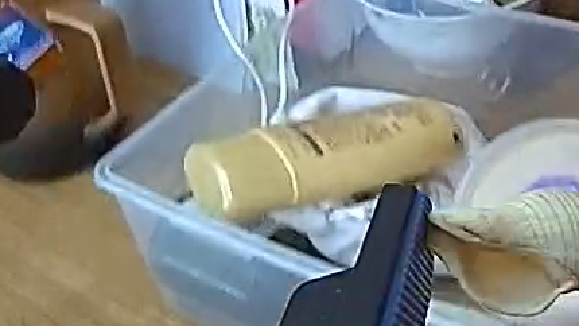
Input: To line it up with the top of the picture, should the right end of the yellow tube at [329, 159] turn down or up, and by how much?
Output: Turn it down by 14°.
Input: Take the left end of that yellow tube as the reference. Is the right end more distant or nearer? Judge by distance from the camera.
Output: More distant.
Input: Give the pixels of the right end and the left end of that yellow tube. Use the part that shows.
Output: [470, 123] and [187, 193]
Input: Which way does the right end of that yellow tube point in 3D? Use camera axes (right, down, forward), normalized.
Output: x=0.88, y=-0.22, z=0.42
